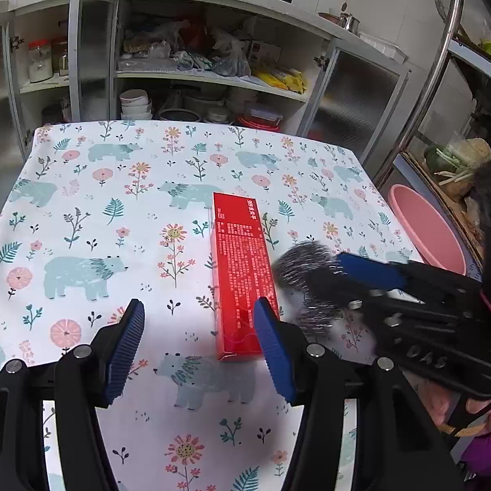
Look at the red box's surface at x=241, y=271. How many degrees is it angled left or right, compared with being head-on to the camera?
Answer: right by 22°
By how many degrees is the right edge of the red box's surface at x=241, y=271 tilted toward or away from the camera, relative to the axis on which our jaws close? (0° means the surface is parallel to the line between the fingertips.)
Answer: away by 10°
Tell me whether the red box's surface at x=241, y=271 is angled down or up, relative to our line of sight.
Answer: up
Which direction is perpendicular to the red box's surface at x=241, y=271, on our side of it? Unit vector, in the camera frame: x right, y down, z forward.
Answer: x=0.32, y=-0.61, z=-0.73
